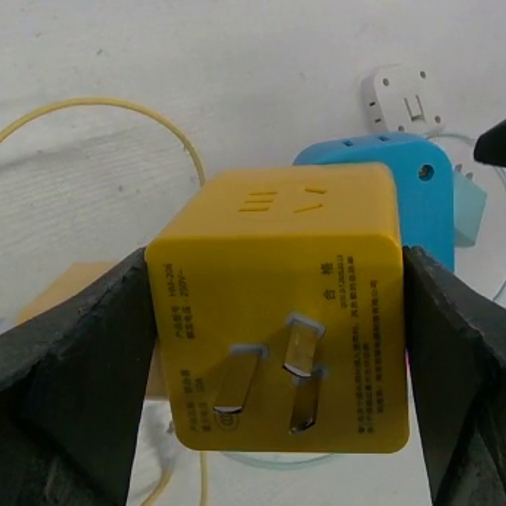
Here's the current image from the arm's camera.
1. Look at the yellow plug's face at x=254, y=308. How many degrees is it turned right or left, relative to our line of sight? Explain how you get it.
Normal (right, down, forward): [-0.20, 0.34, -0.92]
Result: 13 degrees left
